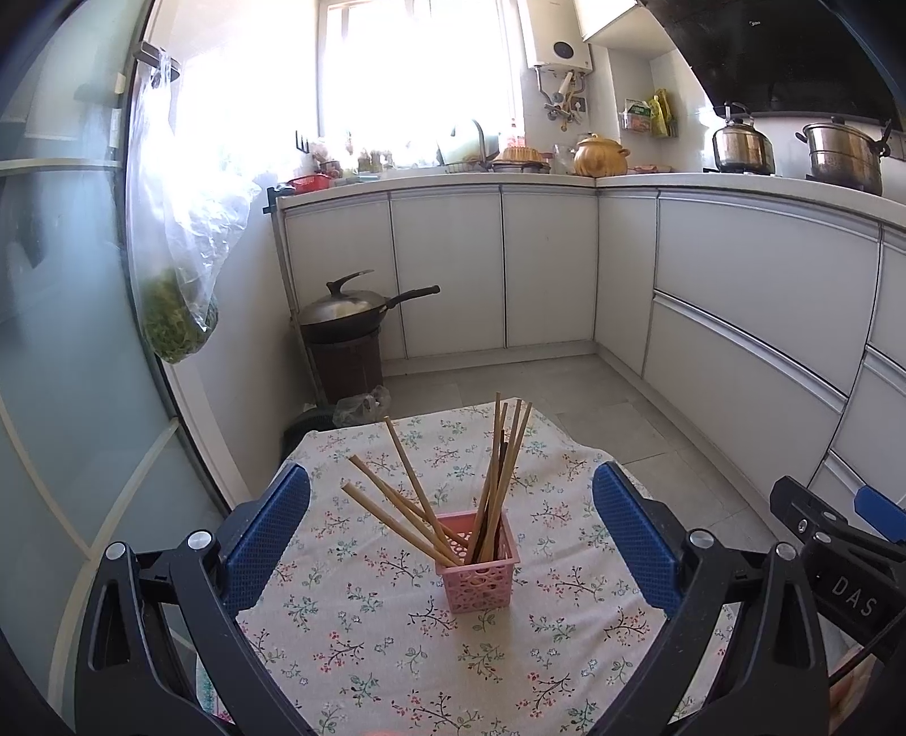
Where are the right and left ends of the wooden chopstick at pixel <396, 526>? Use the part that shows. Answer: <450, 565> and <344, 484>
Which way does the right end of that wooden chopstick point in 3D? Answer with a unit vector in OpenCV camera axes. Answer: x=0.58, y=0.73, z=0.37
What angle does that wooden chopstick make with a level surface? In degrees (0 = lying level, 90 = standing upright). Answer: 58°
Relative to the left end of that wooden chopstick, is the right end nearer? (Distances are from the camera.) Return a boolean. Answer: false
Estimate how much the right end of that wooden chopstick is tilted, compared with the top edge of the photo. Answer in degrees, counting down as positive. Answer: 37
